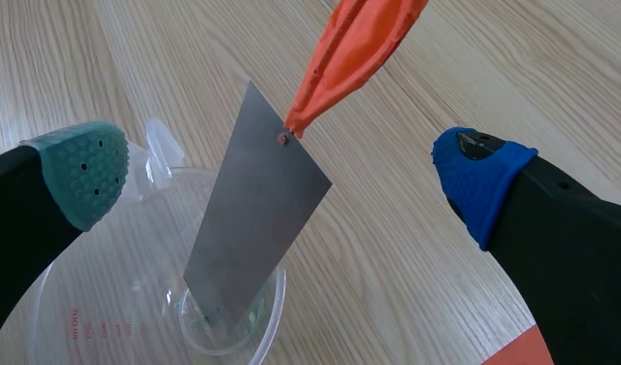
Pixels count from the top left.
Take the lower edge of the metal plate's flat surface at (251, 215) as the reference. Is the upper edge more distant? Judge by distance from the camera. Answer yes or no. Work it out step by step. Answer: Normal (right, down, forward): x=-0.73, y=0.32, z=-0.61
Result: No
